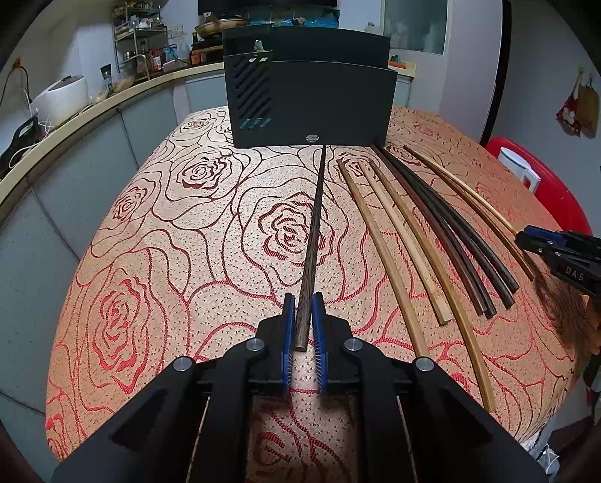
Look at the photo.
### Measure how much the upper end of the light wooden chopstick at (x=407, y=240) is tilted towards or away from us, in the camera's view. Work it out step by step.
Ends: upper (x=359, y=161); lower (x=446, y=324)
Axis, lower to upper (right, down, forward): [-0.11, -0.72, 0.69]
Result: away by 41°

